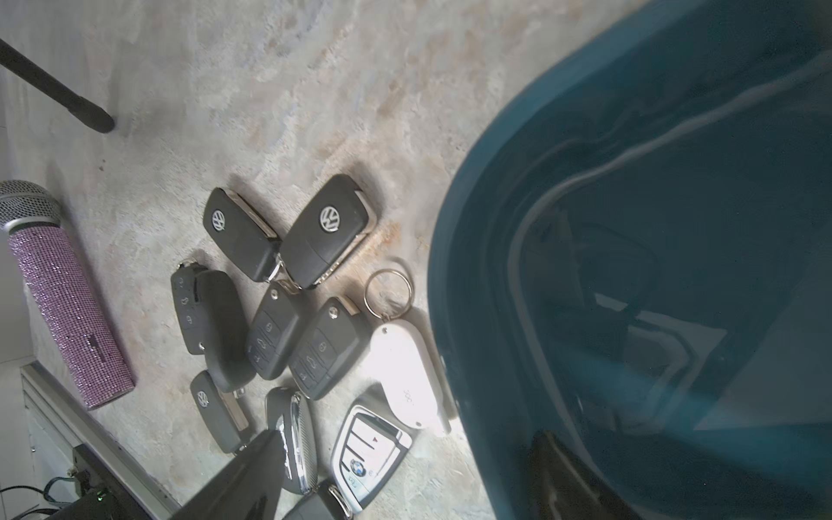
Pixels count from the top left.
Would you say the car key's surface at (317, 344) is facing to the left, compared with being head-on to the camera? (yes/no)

Yes

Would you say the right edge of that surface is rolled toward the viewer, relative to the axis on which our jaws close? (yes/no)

Yes

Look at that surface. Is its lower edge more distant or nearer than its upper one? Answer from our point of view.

More distant

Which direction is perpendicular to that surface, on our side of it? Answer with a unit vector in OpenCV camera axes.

[-0.41, 0.11, -0.91]

